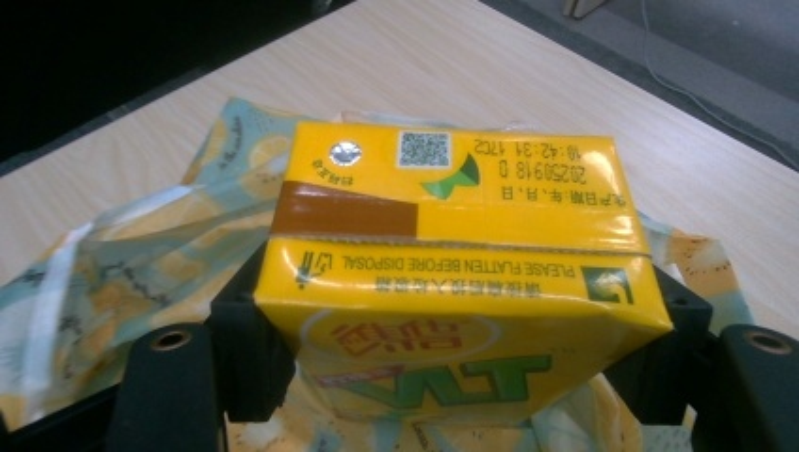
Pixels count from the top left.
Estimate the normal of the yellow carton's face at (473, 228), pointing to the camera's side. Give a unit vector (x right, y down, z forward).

[0.01, -0.51, -0.86]

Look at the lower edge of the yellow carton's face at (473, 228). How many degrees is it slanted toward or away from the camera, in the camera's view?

toward by 31 deg

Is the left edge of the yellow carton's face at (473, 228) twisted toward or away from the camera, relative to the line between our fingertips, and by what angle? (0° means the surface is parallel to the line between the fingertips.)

0 deg

